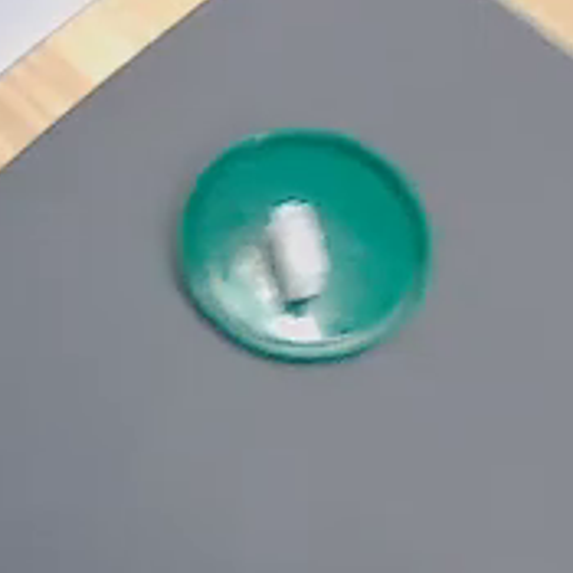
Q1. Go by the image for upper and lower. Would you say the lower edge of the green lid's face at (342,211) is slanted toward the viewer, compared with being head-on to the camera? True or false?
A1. True

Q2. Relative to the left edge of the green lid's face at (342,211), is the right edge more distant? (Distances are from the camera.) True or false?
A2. True

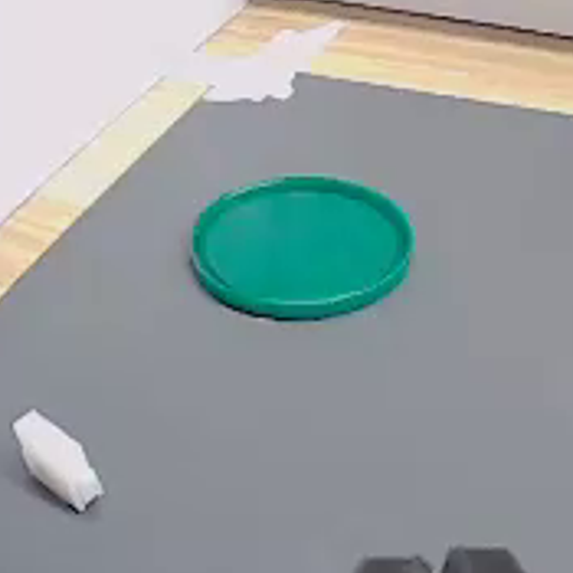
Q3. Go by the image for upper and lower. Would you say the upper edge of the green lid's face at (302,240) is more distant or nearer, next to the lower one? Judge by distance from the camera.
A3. More distant

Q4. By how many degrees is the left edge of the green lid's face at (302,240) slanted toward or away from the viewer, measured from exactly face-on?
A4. Away by 5 deg

